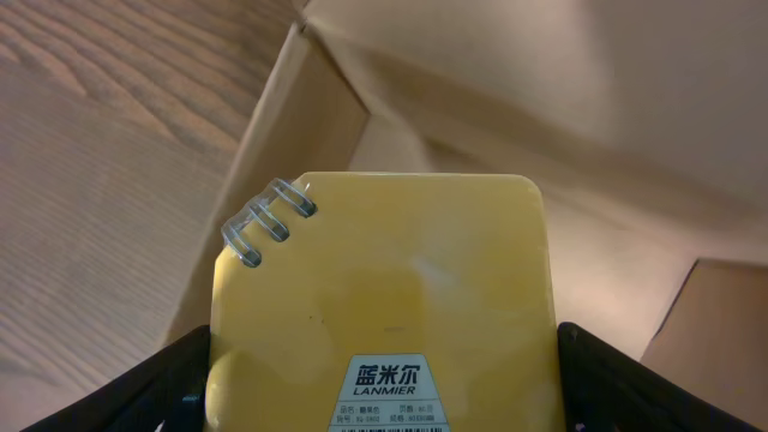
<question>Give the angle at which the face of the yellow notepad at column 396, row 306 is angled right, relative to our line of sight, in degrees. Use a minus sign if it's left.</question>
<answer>3</answer>
